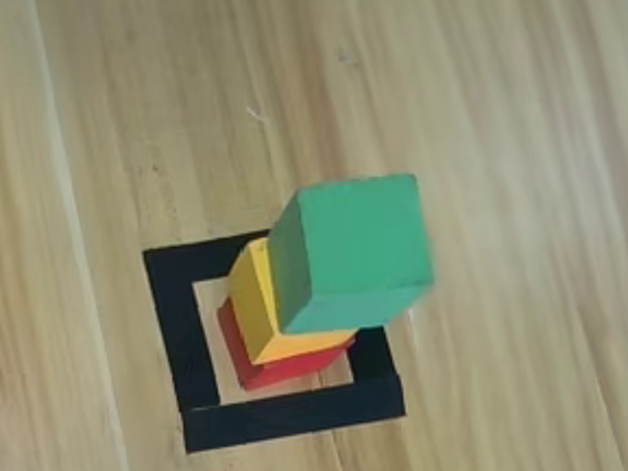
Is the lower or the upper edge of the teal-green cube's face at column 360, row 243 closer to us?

Lower.

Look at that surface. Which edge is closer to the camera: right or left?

Left.

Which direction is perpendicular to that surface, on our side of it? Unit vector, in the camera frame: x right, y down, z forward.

x=0.27, y=-0.38, z=-0.88

